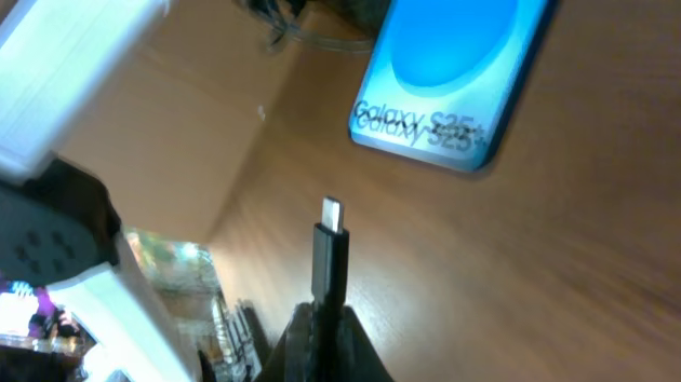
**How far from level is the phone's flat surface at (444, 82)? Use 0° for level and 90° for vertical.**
12 degrees

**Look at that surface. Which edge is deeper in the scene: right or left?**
The left edge

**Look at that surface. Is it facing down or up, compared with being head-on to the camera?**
Up

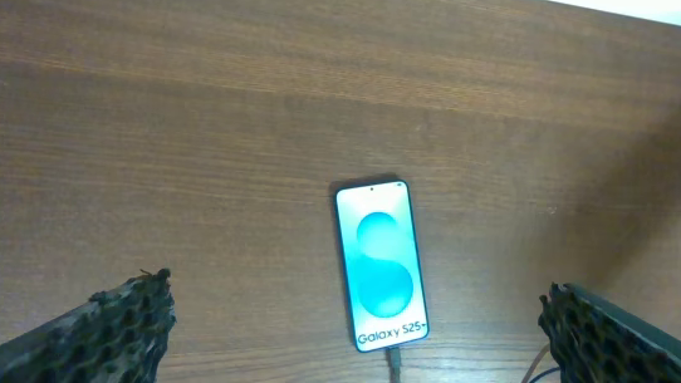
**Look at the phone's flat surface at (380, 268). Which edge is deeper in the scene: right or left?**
The right edge

